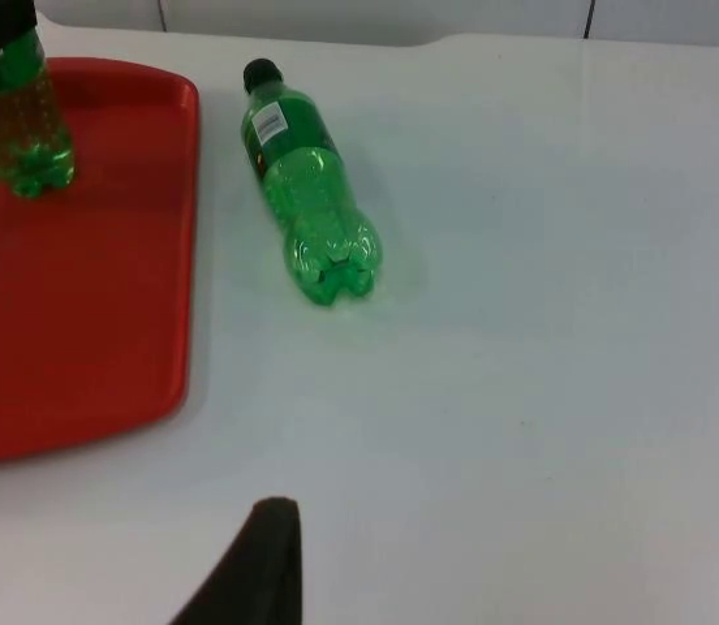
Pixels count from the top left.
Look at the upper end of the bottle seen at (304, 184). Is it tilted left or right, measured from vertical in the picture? Left.
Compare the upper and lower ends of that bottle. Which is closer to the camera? Lower.
